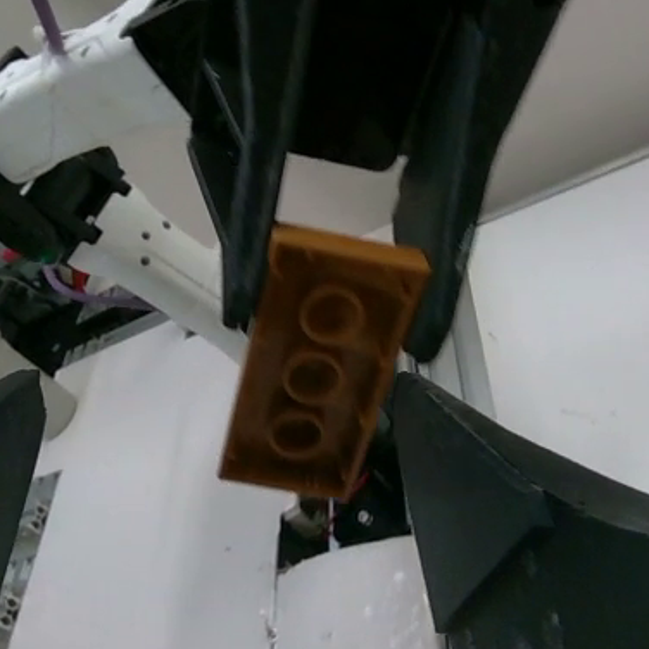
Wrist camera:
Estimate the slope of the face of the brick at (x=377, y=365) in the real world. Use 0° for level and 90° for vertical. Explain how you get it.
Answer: Normal (right, down, forward): (0.02, 0.55, -0.84)
Up: (-0.51, -0.61, -0.61)
Result: 80°
